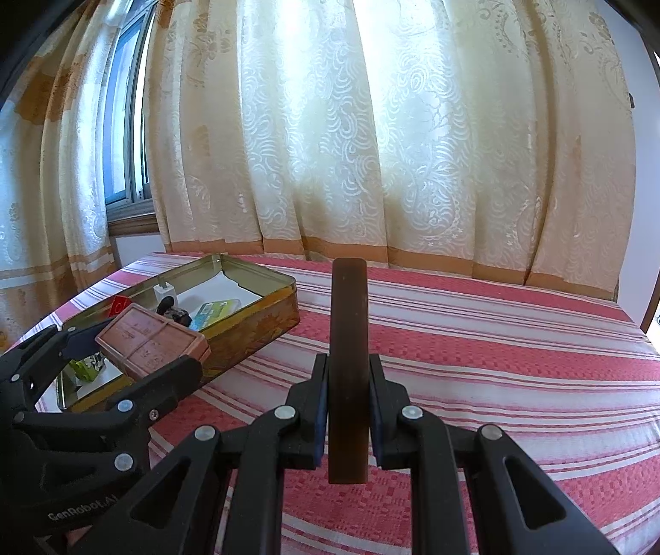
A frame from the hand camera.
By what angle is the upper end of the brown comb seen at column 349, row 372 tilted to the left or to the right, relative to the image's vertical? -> 1 deg to the right
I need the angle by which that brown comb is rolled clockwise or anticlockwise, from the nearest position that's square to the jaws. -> 1 deg clockwise
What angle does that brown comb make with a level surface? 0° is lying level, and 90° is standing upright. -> 42 deg
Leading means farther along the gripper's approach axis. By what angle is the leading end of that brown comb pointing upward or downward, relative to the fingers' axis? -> 55 deg upward
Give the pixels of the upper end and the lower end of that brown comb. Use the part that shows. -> column 350, row 258 and column 348, row 483
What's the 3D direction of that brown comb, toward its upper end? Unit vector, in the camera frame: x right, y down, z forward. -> x=0.03, y=-0.91, z=0.40
